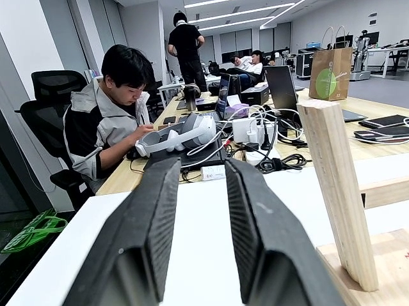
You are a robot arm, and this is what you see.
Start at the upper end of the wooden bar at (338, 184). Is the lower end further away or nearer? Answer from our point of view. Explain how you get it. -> Ends: lower (365, 291); upper (314, 97)
Axis, upper to lower (right, down, forward): x=0.40, y=0.89, z=0.22
Result: further away
